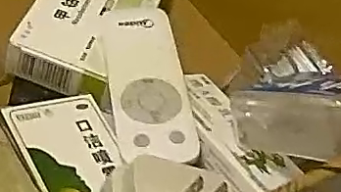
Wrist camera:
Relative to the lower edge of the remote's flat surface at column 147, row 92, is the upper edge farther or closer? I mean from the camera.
Farther
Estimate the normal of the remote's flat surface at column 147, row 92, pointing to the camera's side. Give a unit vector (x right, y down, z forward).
x=0.06, y=-0.67, z=-0.74
